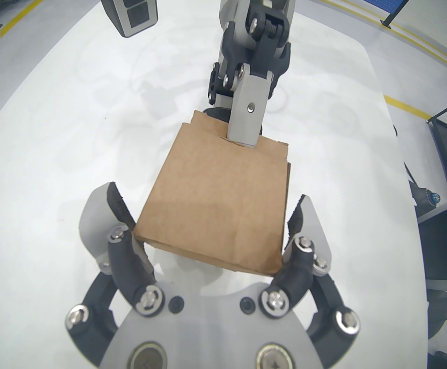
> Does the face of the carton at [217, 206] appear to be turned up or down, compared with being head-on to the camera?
up
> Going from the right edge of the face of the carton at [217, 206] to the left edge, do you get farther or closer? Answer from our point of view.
closer
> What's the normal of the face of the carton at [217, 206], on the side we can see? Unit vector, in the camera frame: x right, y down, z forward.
[0.23, -0.43, -0.87]
